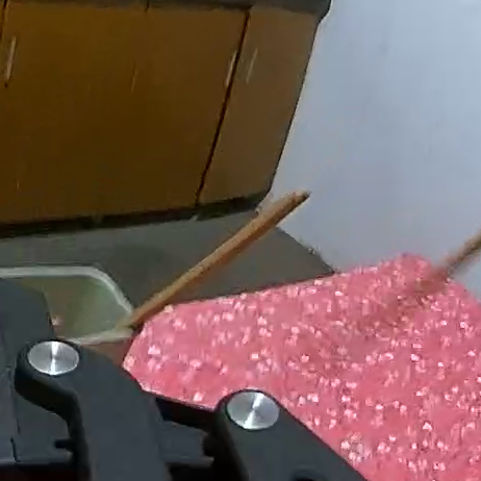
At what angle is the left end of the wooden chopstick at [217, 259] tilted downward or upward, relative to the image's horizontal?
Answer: Down by 37 deg.
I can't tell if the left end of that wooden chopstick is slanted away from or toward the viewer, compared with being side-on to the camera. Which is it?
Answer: Away.
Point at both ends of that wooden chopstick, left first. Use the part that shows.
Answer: [126, 323] and [304, 189]
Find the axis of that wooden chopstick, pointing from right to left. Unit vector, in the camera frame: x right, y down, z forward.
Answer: [-0.74, 0.55, 0.38]
